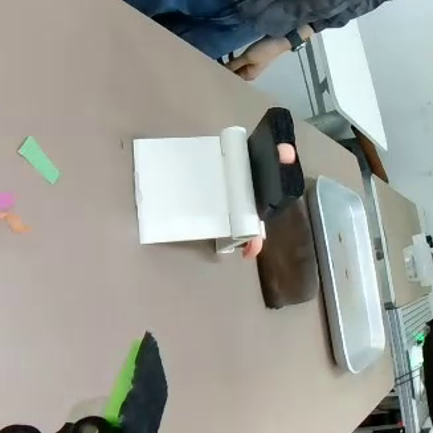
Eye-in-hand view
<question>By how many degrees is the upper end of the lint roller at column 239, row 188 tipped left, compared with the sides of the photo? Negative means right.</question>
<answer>8</answer>
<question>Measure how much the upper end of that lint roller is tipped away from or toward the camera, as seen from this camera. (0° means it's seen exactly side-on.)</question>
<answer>away by 13°</answer>
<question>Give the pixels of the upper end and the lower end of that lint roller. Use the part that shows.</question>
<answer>column 230, row 127 and column 248, row 249</answer>
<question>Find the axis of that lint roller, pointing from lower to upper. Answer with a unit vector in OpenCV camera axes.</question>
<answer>[-0.13, -0.98, 0.17]</answer>
